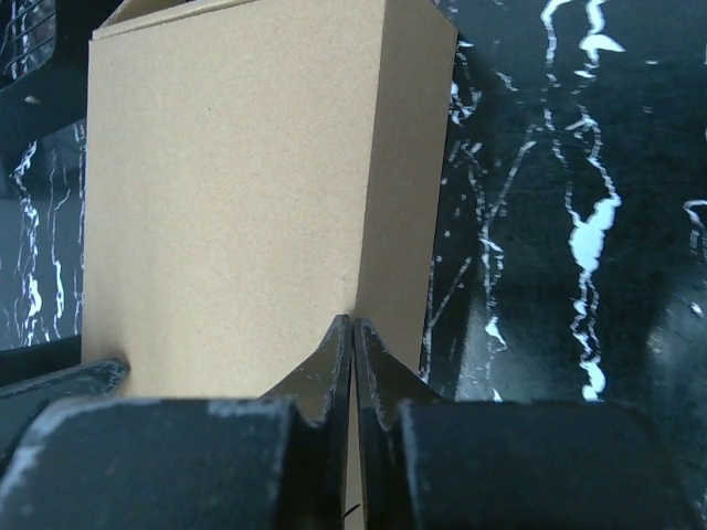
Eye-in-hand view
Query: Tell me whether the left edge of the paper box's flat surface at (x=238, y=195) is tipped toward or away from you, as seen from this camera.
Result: Away
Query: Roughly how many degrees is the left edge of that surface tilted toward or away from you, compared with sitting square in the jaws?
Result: 32 deg away
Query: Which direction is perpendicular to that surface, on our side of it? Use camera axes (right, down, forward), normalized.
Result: [-0.54, 0.04, -0.84]
